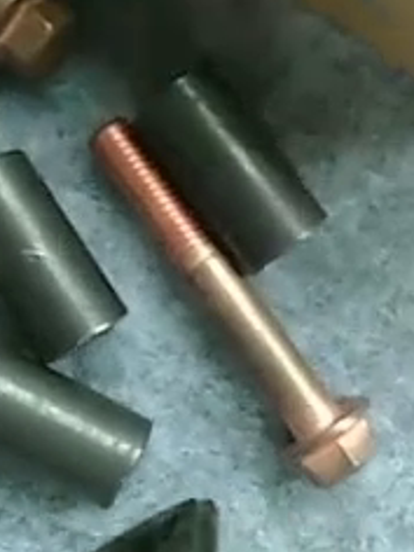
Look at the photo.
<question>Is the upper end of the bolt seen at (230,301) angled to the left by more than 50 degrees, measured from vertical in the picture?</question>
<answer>No</answer>
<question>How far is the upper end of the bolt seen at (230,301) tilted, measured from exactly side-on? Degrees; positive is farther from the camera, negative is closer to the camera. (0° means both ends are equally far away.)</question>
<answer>4</answer>
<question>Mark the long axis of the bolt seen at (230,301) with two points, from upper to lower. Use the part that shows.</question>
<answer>(101,128) and (355,471)</answer>
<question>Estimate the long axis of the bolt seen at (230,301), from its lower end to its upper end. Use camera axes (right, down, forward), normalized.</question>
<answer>(-0.59, -0.80, 0.09)</answer>
